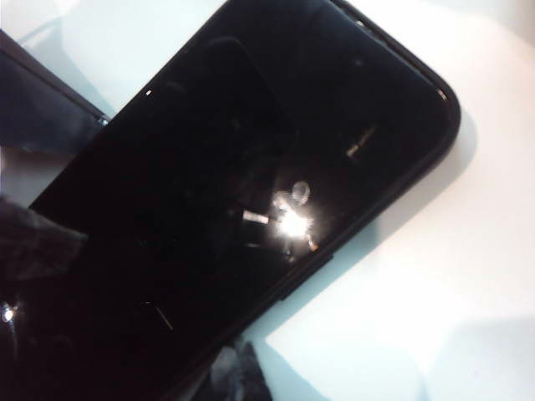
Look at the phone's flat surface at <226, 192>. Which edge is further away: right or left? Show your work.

Normal (right, down, forward): (-0.34, -0.16, -0.93)
Result: Left

